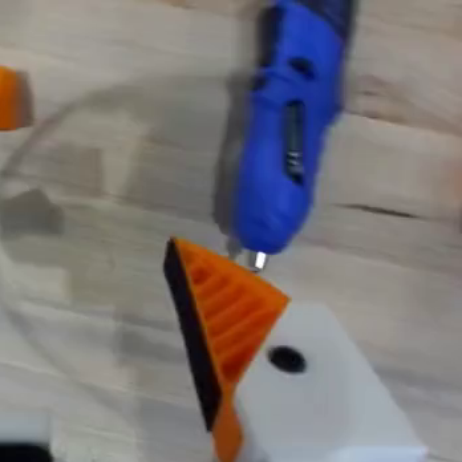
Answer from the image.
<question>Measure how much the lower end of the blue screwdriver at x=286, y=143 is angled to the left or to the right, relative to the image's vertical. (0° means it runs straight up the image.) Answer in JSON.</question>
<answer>{"direction": "left", "degrees": 12}</answer>
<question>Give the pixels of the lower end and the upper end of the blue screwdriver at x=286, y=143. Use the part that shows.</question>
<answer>x=258, y=269 and x=318, y=0</answer>
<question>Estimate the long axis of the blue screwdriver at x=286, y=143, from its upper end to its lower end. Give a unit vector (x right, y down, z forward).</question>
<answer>[-0.19, 0.98, 0.11]</answer>
